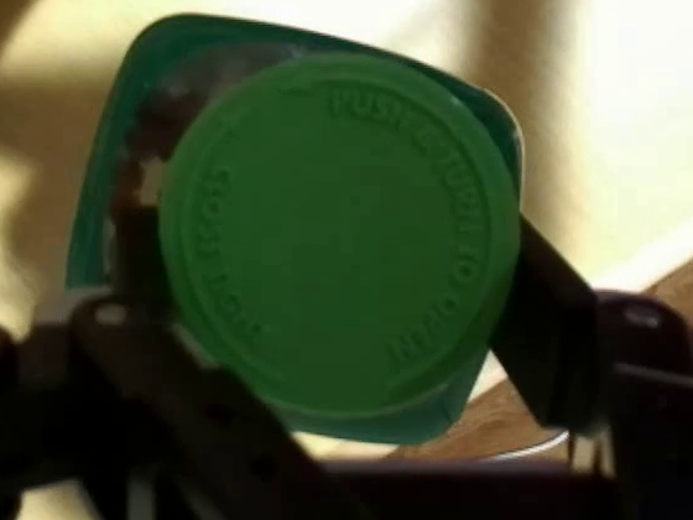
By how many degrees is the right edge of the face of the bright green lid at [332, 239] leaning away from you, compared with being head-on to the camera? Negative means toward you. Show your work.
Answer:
Normal (right, down, forward): (0.19, 0.03, -0.98)
Result: 10
